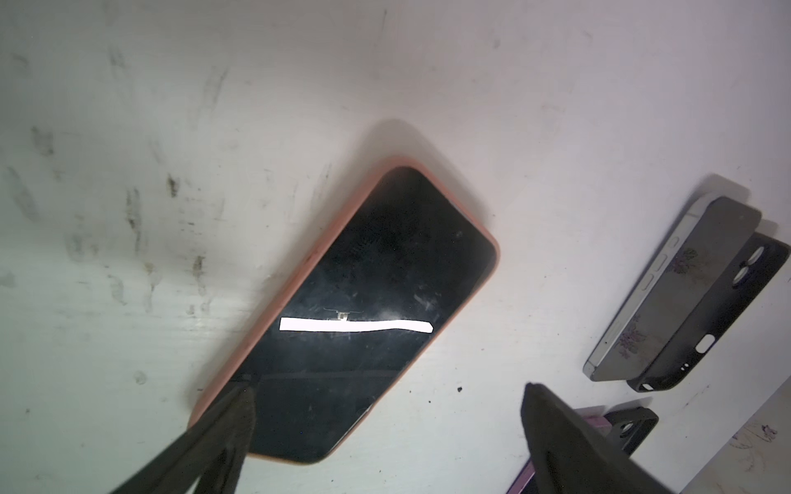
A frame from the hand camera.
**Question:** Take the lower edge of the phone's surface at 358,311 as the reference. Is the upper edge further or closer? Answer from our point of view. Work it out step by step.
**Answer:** Normal (right, down, forward): [0.29, 0.42, -0.86]
Result: closer

